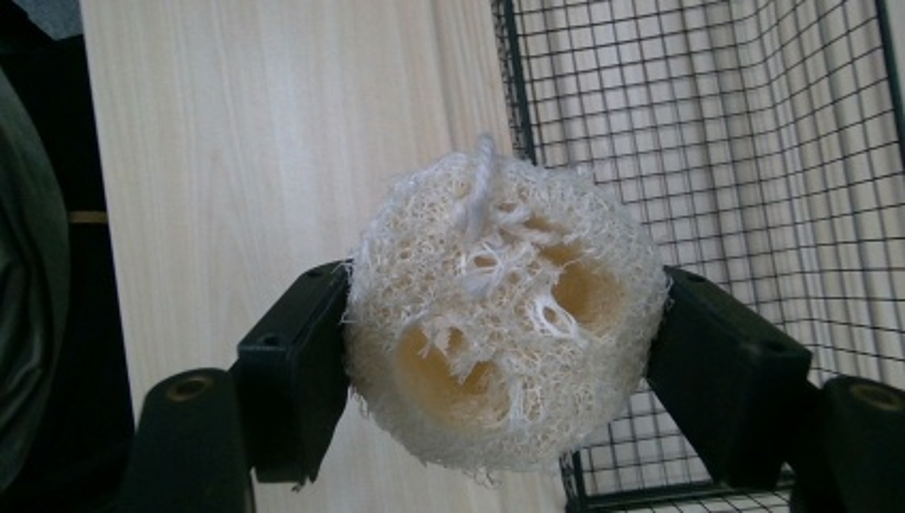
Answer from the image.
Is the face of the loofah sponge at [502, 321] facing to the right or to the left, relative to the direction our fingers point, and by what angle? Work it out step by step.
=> Normal (right, down, forward): (-0.04, 0.15, -0.99)
Fingers: (-0.01, -0.31, 0.95)
Result: 3° to the left.
